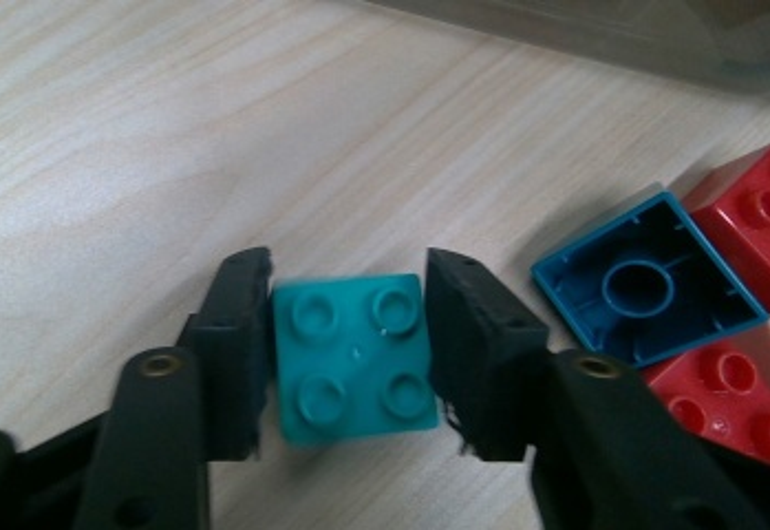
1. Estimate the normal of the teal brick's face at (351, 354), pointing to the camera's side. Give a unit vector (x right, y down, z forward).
x=0.27, y=-0.16, z=-0.95
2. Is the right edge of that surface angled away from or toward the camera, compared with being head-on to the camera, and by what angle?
away from the camera by 12°
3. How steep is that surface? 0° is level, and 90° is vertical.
4°
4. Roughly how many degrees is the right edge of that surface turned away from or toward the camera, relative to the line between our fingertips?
away from the camera by 6°
